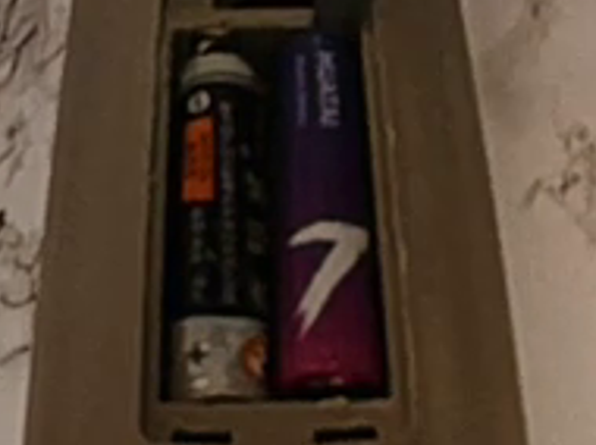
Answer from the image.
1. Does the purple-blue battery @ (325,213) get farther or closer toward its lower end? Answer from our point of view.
closer
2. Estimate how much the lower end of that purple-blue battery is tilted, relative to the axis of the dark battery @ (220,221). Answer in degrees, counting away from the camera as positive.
0
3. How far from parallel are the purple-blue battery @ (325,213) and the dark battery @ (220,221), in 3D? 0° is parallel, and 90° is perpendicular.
1 deg
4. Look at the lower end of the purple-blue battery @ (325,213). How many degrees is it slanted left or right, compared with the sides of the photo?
2 deg right
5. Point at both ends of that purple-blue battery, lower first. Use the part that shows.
(332,395) and (317,32)
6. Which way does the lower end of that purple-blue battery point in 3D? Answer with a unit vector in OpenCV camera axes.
(0.02, 0.87, -0.50)
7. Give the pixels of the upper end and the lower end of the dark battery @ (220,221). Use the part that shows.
(222,42) and (220,400)
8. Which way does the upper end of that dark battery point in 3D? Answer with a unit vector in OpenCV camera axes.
(-0.04, -0.87, 0.49)
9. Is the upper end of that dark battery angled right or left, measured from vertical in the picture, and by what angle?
0 deg
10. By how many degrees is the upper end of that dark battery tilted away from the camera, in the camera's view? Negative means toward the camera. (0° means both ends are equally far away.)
31
